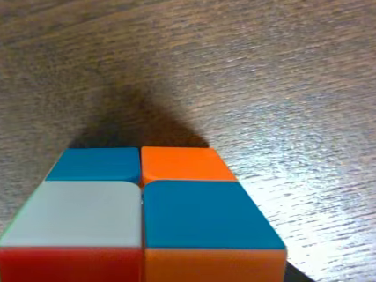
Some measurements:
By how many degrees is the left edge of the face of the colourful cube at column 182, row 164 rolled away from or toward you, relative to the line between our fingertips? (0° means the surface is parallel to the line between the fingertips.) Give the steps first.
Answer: Normal (right, down, forward): [0.06, -0.94, -0.33]
Line between the fingertips: [0.99, 0.00, 0.16]
Result: 0 deg.
